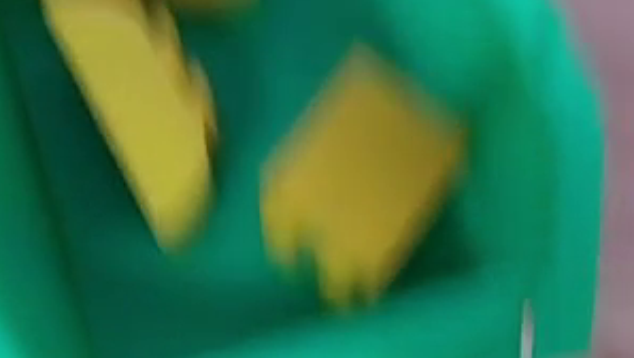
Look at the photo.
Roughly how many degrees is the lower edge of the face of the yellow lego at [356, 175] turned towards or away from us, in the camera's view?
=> Towards by 12 degrees.
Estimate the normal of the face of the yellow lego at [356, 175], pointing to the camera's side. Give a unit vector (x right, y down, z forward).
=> [0.01, -0.20, -0.98]
